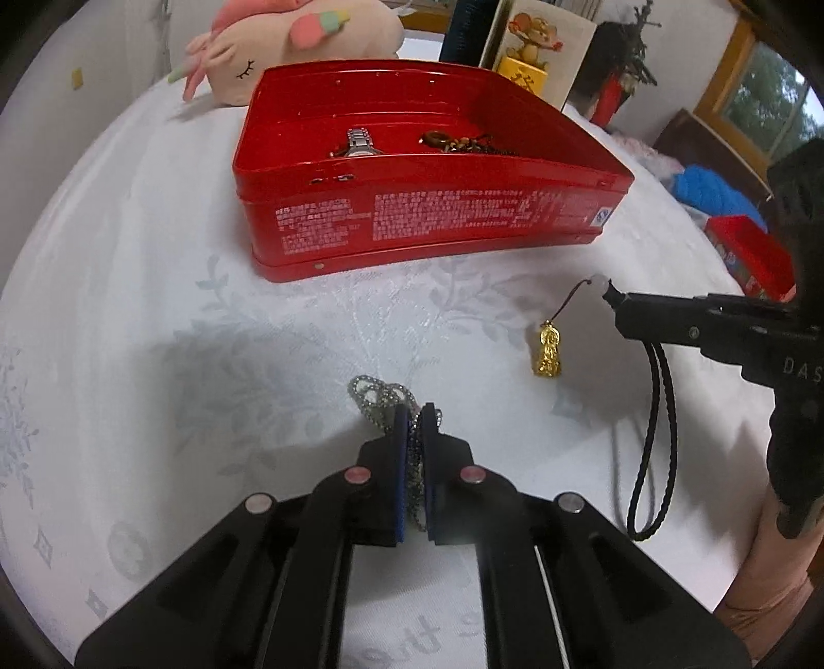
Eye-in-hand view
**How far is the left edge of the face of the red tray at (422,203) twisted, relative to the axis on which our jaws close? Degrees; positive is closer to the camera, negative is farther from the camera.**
18

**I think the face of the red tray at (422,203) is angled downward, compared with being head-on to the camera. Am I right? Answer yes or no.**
Yes

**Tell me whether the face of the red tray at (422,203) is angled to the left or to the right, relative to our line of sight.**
To the right

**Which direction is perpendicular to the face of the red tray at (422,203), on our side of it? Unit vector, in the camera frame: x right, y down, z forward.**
[0.31, 0.84, -0.45]

